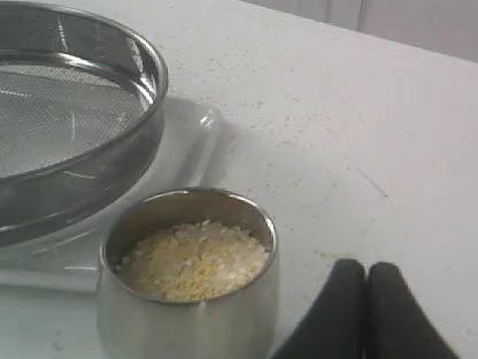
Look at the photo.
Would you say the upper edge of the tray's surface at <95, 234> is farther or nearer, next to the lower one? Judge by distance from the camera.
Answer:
farther
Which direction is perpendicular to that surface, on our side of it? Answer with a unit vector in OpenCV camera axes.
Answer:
x=0.12, y=-0.78, z=-0.61
